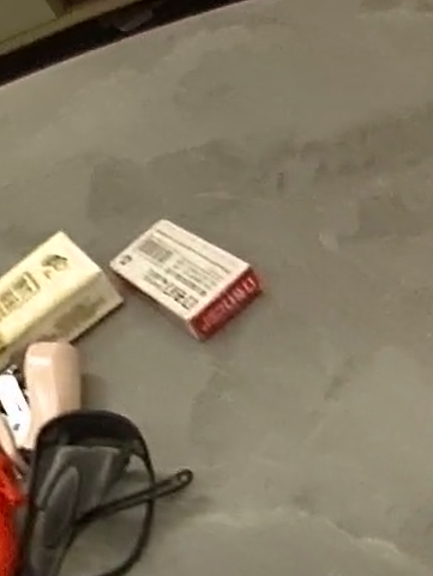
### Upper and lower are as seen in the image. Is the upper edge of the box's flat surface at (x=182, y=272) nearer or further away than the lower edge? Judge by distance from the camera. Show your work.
Normal (right, down, forward): (-0.37, -0.65, -0.66)
Result: further away

